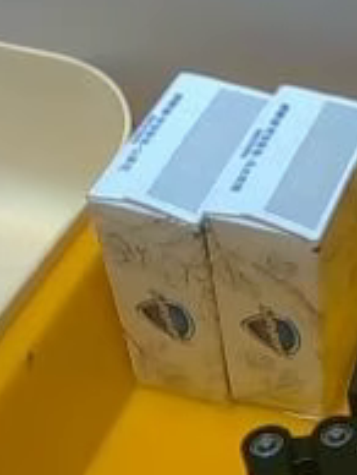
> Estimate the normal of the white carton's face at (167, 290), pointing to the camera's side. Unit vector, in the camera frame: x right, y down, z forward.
x=-0.41, y=0.71, z=-0.57
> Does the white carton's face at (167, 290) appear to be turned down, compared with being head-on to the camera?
yes
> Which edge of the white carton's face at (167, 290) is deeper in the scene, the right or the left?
left
